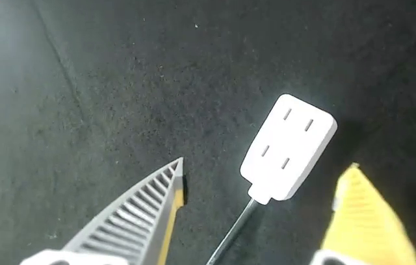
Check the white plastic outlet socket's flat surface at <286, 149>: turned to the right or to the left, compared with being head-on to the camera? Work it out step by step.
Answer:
Normal (right, down, forward): (-0.49, -0.15, -0.86)
Result: left
